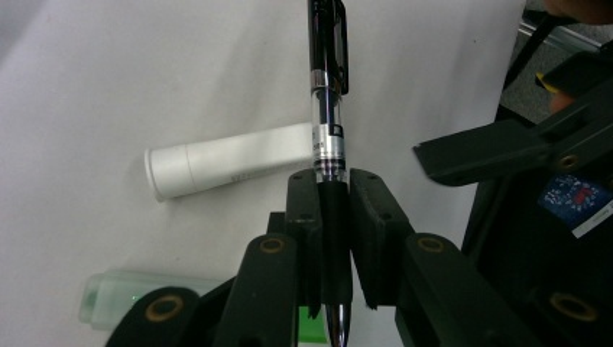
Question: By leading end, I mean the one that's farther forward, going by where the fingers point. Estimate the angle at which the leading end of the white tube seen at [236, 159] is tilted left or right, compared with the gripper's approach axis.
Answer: Right by 73°

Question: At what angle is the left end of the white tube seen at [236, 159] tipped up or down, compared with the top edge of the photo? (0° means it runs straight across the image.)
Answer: Down by 12°

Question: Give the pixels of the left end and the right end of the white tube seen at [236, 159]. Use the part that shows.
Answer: [148, 178] and [315, 143]

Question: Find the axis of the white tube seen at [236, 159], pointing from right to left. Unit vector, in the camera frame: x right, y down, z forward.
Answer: x=-0.95, y=0.22, z=-0.24

